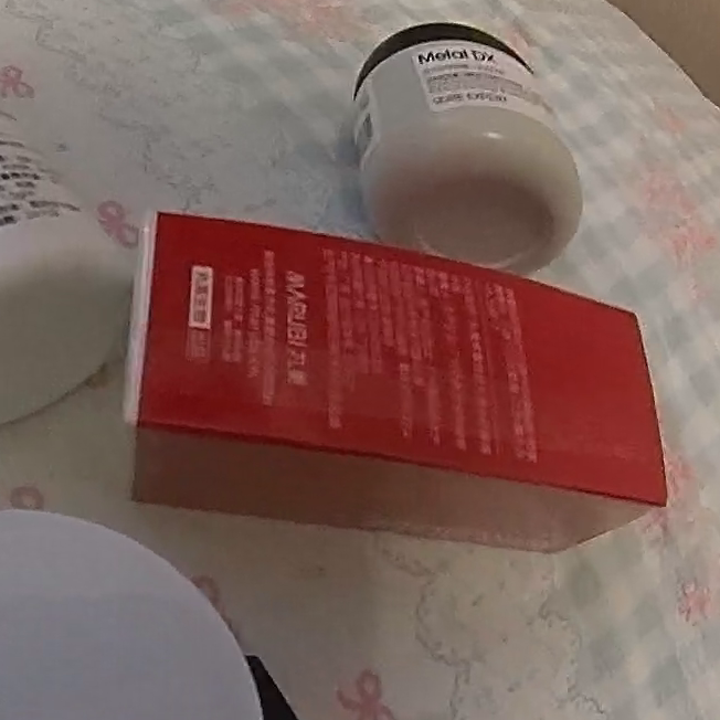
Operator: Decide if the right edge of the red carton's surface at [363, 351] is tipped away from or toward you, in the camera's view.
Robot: away
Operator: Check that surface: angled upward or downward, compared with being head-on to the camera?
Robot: up
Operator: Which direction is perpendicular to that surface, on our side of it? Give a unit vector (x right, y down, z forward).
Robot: (0.34, -0.43, -0.84)
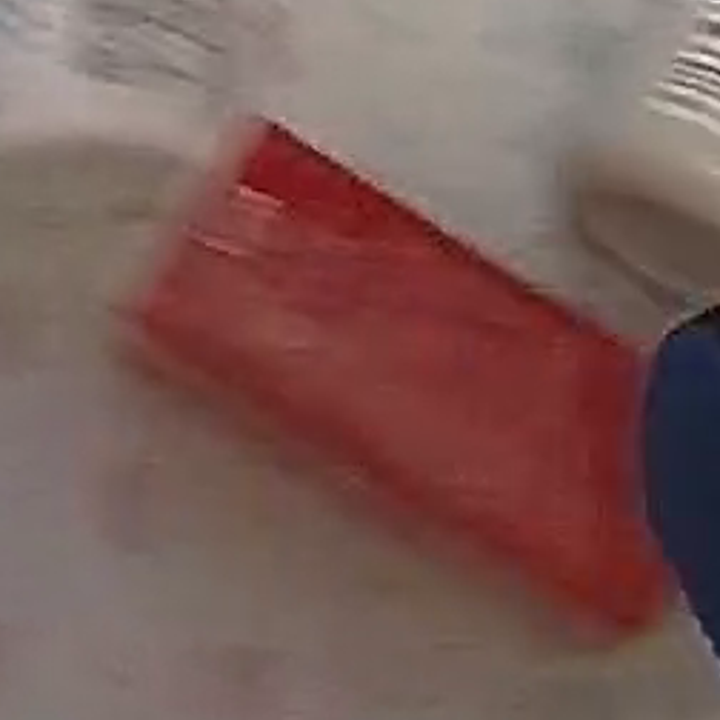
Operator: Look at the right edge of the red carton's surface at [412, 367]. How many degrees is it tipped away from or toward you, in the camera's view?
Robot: 11 degrees away
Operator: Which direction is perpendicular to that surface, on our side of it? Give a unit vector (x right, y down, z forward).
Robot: (0.15, -0.18, -0.97)
